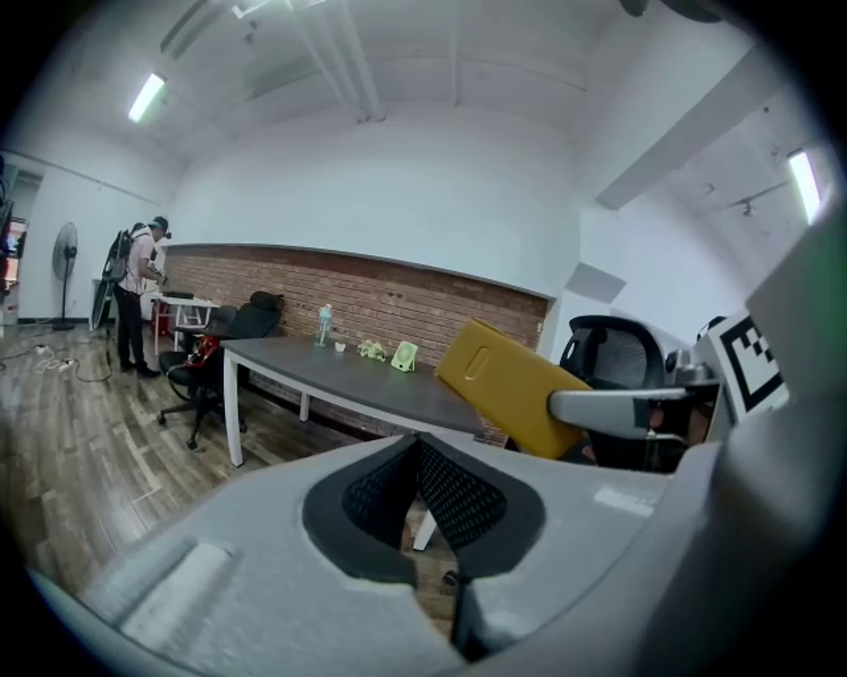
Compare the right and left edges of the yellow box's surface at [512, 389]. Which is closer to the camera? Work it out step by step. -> Normal (right, down, forward): x=-0.55, y=-0.19, z=-0.81
Result: Right.
